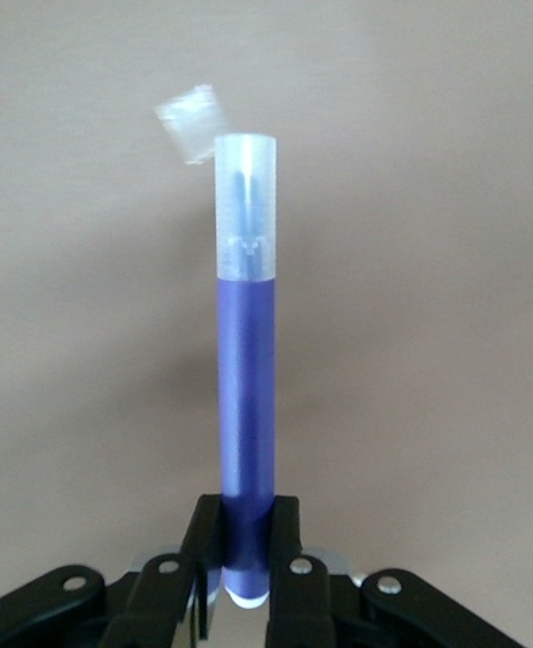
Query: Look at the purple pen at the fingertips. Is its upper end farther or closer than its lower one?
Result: Closer
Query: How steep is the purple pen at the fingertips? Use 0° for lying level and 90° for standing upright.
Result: 5 degrees
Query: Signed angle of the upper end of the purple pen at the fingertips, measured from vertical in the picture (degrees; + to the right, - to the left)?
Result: -1
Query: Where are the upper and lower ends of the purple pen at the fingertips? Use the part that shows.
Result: (246, 134) and (250, 607)
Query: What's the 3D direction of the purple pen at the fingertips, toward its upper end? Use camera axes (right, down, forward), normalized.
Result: (0.00, -0.98, -0.19)
